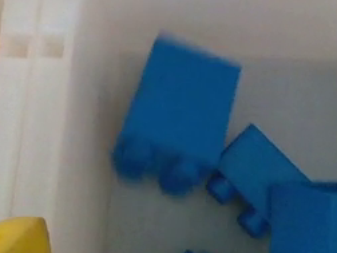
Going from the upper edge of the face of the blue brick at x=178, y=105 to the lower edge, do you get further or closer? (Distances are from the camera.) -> closer
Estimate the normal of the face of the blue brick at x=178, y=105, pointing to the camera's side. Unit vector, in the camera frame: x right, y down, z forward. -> x=0.00, y=-0.29, z=-0.96
